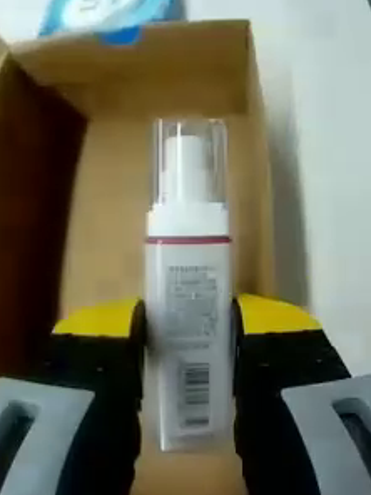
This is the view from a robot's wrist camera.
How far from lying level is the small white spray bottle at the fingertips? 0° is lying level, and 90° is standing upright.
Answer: 6 degrees.
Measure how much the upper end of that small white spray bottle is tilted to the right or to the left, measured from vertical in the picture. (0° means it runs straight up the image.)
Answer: 0 degrees.
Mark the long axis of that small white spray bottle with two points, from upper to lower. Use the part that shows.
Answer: <189, 119> and <191, 451>
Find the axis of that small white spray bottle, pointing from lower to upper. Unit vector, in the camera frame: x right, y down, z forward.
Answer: [-0.01, -1.00, 0.08]
